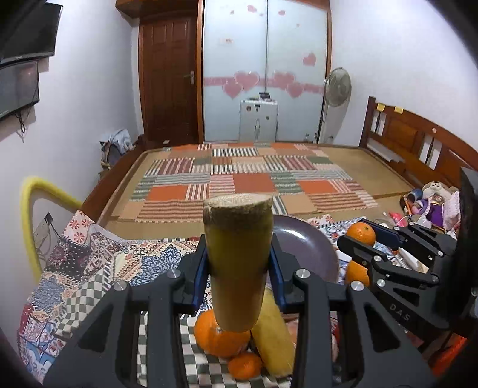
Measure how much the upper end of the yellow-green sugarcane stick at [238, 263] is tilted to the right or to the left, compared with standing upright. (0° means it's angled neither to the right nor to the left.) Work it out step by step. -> Ends: upper [239, 193]; lower [237, 332]
Axis, lower to upper (right, down, forward): x=0.01, y=-0.95, z=-0.31
Up: x=0.02, y=-0.82, z=-0.57
Result: 1° left
